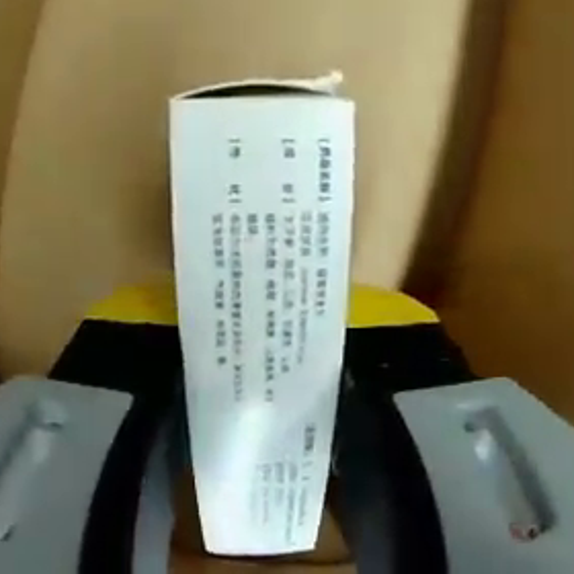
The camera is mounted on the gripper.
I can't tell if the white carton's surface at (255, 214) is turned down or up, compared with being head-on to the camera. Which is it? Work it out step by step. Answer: Normal (right, down, forward): [0.06, 0.32, -0.95]
Result: Down
